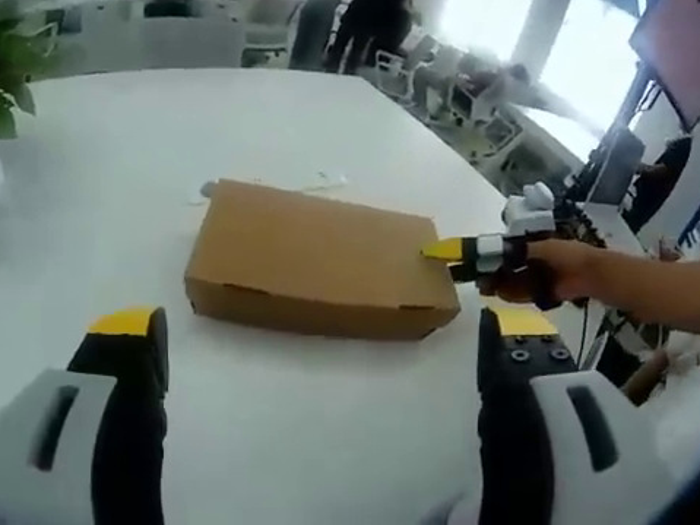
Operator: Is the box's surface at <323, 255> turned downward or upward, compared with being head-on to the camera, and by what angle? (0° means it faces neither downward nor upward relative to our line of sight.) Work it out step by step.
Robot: Normal (right, down, forward): [0.30, -0.59, -0.75]
Result: 38 degrees up
